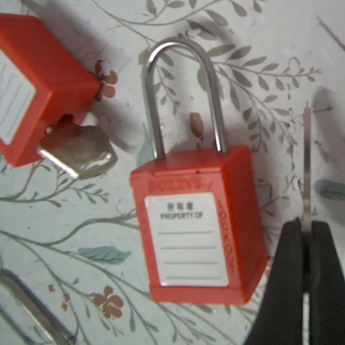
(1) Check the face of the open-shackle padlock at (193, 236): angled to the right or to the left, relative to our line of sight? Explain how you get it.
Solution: Normal (right, down, forward): x=-0.58, y=0.35, z=-0.73
Result: Left
